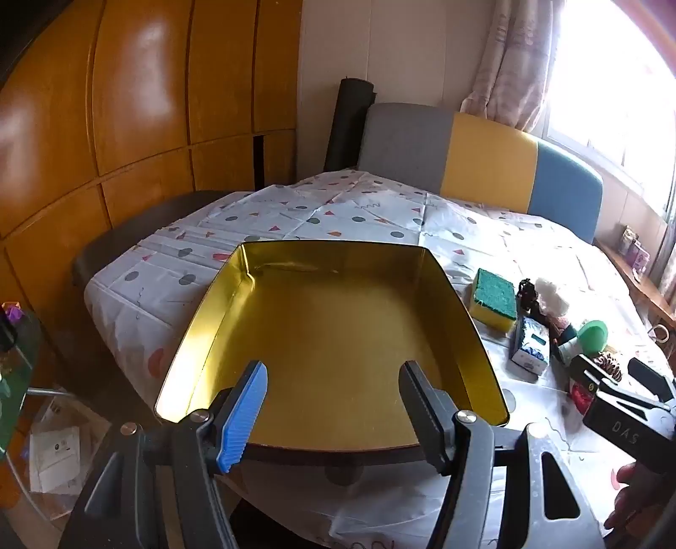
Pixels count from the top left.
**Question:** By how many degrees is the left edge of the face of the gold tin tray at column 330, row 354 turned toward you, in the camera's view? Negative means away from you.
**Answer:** 2

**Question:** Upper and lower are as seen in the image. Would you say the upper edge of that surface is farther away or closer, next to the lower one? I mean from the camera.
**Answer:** farther away

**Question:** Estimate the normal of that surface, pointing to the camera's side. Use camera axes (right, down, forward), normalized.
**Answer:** [0.04, -0.83, -0.56]

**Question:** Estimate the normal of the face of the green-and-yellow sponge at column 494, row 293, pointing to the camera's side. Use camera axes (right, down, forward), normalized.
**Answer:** [0.10, -0.80, -0.59]

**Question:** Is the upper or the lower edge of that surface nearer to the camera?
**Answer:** lower

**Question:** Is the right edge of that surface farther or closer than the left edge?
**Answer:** farther

